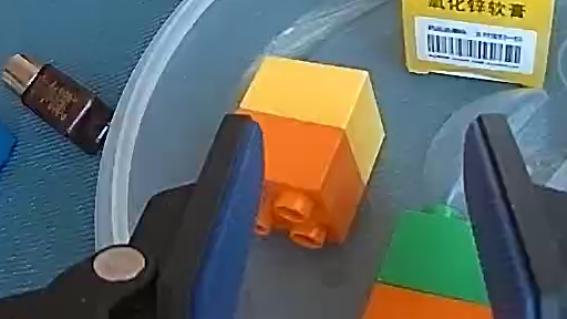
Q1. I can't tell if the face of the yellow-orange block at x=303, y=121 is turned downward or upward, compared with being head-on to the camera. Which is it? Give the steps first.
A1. Normal (right, down, forward): (-0.27, -0.49, -0.83)
Result: Up

